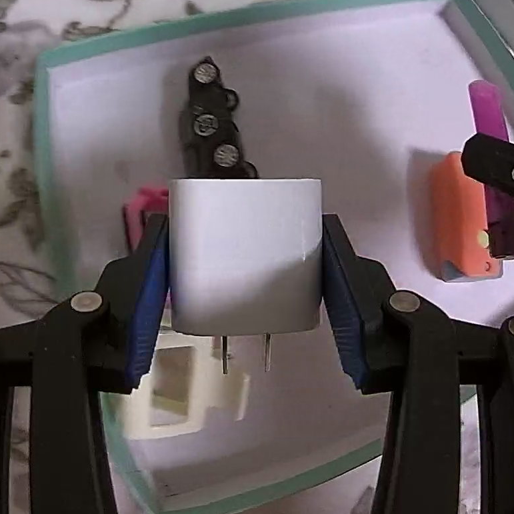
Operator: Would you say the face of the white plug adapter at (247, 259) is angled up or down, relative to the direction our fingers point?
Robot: Up
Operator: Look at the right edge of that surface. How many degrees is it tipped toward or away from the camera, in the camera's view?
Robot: 8 deg away
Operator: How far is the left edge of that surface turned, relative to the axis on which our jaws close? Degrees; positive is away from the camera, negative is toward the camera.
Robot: -6
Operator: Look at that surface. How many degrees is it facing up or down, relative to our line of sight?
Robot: 6 deg down
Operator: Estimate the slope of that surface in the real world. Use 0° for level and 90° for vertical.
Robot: 15 deg
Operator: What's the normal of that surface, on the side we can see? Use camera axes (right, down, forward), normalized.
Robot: x=0.16, y=0.09, z=-0.98
